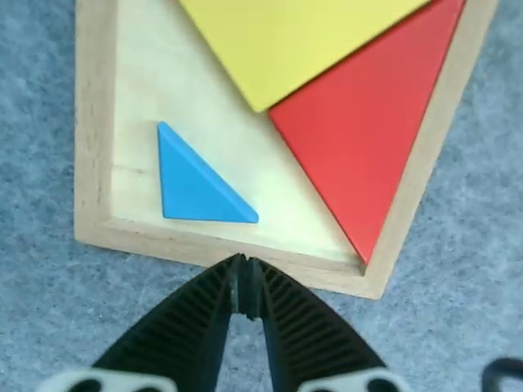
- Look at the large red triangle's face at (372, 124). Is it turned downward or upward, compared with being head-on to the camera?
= Down.
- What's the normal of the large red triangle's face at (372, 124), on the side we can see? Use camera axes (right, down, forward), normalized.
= [-0.03, 0.38, -0.92]
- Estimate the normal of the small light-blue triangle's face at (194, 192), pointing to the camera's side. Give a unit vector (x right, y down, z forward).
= [-0.06, 0.38, -0.92]
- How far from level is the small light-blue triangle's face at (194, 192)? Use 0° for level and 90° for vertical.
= 0 deg.
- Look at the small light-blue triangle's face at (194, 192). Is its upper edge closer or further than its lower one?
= Closer.
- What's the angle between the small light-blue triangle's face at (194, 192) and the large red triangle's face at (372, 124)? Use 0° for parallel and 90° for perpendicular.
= 1 deg.
